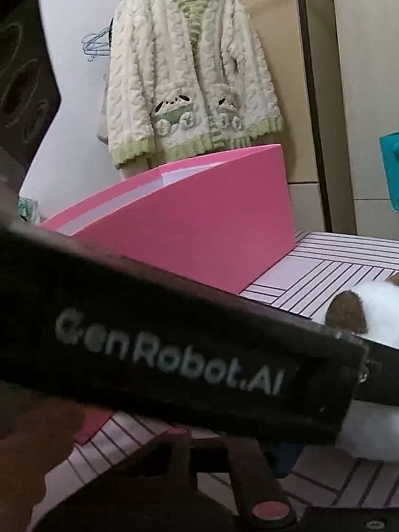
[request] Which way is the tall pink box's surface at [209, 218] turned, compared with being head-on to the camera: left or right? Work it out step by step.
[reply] Normal (right, down, forward): x=0.66, y=0.07, z=-0.75
Result: Right.
